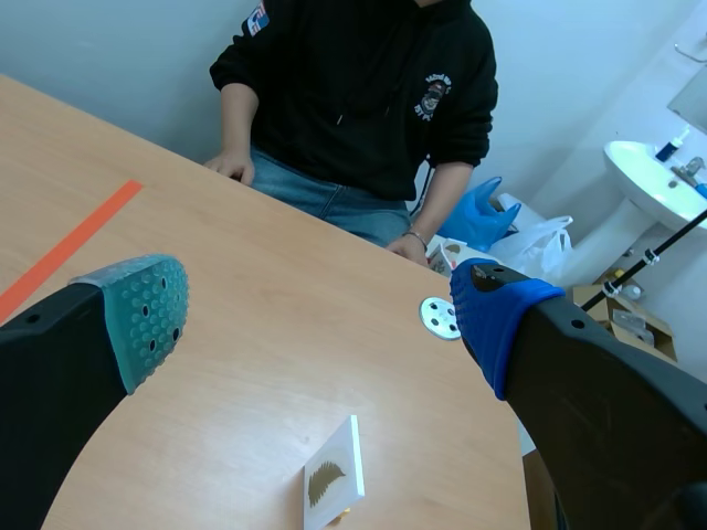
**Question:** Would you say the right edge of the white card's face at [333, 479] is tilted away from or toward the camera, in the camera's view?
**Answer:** Toward.

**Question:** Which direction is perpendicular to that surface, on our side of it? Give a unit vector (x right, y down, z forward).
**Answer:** (-0.88, -0.24, -0.40)

